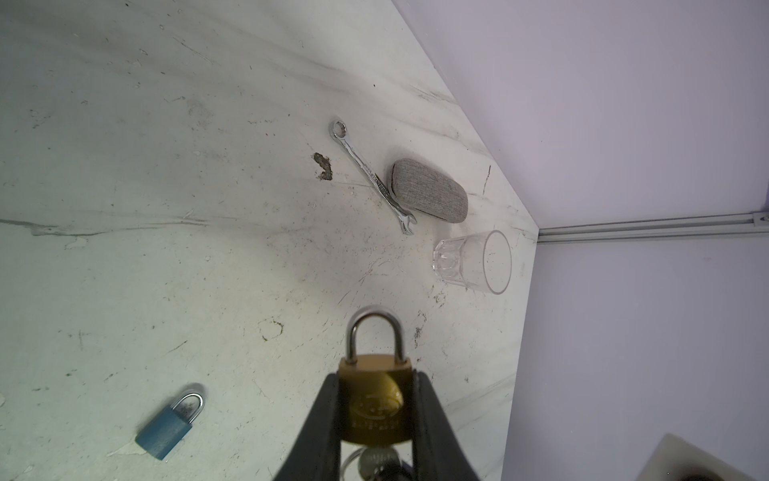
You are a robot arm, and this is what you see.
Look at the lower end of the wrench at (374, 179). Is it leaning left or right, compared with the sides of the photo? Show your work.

Ends: lower (415, 231); upper (330, 124)
Result: Right.

